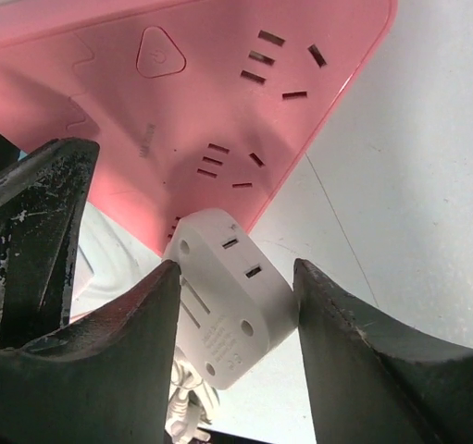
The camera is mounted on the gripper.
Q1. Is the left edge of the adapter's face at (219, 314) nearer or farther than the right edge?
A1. farther

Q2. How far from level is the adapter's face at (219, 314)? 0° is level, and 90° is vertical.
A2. 21°

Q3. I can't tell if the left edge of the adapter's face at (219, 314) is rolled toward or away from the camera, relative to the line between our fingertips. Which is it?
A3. away

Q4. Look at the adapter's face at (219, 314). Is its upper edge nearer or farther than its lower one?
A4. nearer

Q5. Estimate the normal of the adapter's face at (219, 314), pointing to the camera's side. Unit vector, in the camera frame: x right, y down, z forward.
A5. (-0.66, 0.31, -0.68)

